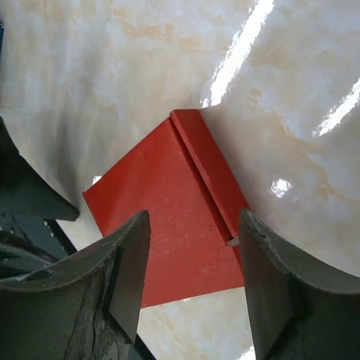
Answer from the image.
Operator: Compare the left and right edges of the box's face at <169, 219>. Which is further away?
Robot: the left edge
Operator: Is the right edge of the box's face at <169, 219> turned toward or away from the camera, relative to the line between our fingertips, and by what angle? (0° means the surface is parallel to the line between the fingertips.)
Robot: toward the camera by 37°
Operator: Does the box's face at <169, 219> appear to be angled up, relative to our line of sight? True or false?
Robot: false
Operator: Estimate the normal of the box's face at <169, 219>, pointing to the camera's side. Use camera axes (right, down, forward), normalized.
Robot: [-0.65, 0.24, -0.72]
